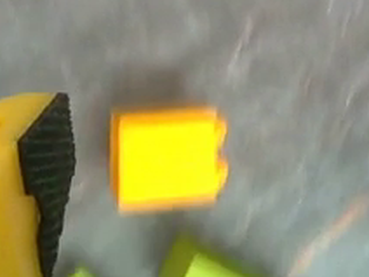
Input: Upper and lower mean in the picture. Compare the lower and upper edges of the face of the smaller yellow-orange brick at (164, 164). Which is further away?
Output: the lower edge
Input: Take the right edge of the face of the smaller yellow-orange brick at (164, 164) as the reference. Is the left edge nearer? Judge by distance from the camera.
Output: yep
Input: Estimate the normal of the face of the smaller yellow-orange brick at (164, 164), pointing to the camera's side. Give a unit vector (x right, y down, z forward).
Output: (0.22, 0.17, -0.96)
